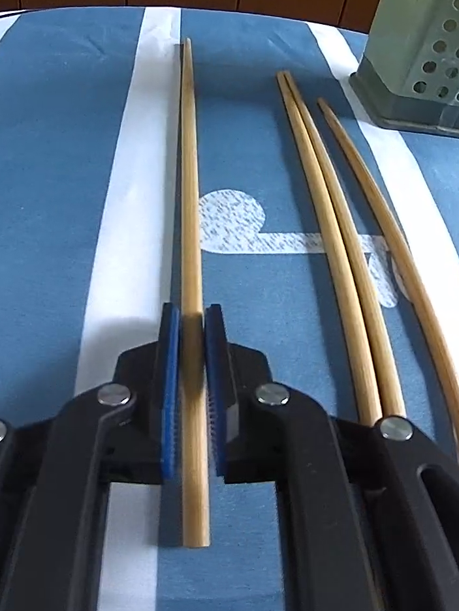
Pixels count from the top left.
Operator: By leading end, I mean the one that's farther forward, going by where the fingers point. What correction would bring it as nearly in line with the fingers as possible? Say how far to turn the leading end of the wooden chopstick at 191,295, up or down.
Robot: turn it down by 36 deg
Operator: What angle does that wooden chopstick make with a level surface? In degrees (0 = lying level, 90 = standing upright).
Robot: 0 deg
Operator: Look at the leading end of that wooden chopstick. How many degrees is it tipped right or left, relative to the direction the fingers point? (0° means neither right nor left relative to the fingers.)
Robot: left by 1 deg
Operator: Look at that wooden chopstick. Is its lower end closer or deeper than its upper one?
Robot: closer
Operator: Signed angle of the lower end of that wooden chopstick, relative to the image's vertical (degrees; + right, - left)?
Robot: 1
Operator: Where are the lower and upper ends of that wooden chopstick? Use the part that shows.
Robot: 196,547 and 187,39
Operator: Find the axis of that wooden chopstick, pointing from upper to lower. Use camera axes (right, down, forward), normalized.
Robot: x=0.07, y=0.89, z=-0.44
